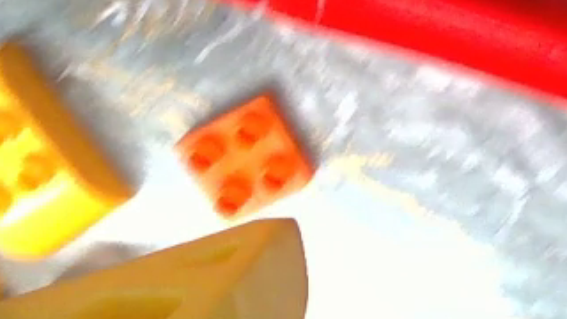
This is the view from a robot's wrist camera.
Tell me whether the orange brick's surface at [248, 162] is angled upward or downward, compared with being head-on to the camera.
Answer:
down
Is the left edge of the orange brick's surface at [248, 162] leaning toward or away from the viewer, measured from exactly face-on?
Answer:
away
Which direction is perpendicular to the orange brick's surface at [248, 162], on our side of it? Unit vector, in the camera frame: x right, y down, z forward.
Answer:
(-0.25, 0.25, -0.94)
